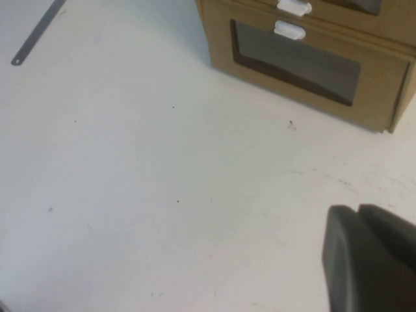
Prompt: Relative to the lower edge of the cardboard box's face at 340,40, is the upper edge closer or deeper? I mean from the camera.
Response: closer

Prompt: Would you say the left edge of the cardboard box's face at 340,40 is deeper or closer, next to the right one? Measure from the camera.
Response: deeper

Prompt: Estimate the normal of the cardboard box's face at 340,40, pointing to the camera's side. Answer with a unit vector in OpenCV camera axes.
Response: x=-0.57, y=0.77, z=-0.29

